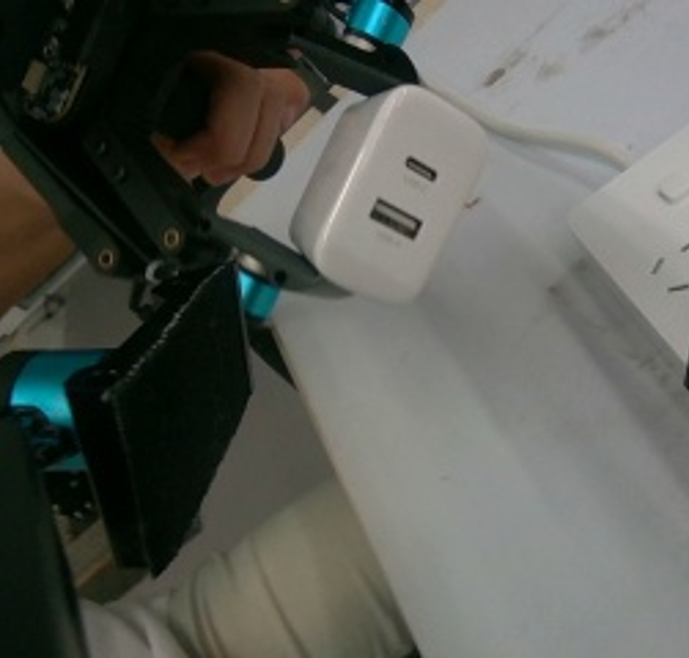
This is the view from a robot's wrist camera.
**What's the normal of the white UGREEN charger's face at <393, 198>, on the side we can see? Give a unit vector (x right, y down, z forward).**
[0.21, 0.18, -0.96]

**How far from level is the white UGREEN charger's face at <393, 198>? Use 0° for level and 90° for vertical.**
68 deg.

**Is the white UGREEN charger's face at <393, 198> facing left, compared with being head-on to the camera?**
No.

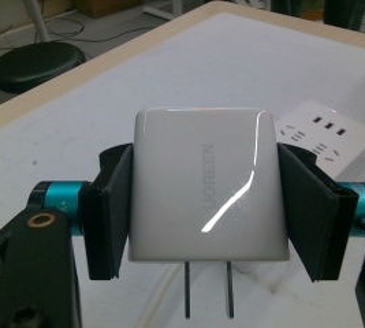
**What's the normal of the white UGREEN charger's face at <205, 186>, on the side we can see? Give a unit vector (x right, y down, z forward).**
[-0.01, -0.30, -0.95]

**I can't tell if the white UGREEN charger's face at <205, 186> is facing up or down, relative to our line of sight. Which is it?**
Up.

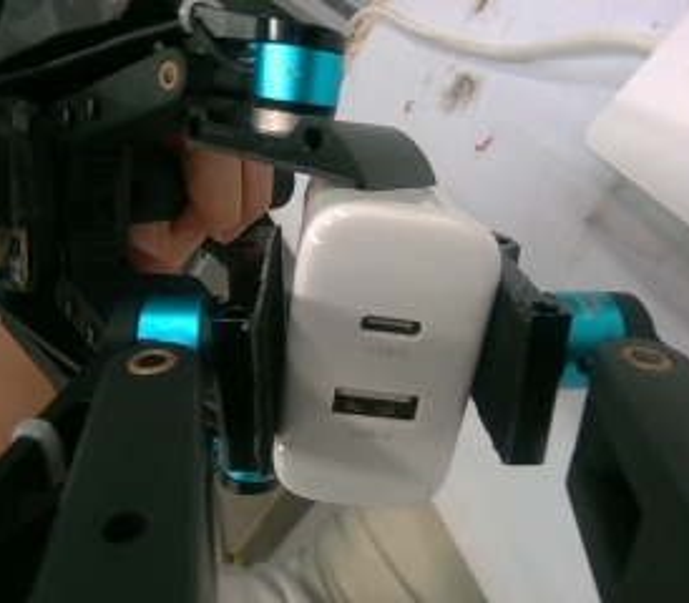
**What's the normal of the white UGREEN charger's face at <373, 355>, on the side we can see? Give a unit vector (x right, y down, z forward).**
[-0.01, 0.31, -0.95]

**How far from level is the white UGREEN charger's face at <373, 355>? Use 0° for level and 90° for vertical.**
66 deg.

